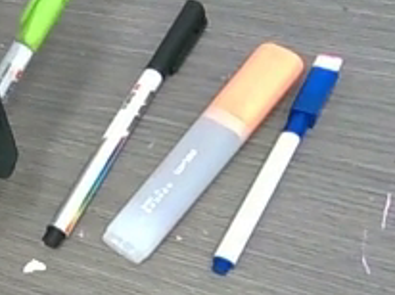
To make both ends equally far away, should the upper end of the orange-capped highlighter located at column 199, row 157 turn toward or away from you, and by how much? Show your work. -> Ends: upper column 289, row 48; lower column 119, row 252
Axis, lower to upper (right, down, forward): x=0.58, y=-0.73, z=0.37
Result: Turn it 22° toward me
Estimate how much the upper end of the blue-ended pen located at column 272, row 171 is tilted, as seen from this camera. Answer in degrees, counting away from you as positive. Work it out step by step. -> Ends: upper column 334, row 56; lower column 217, row 273
Axis, lower to upper (right, down, forward): x=0.40, y=-0.82, z=0.41
Result: 25
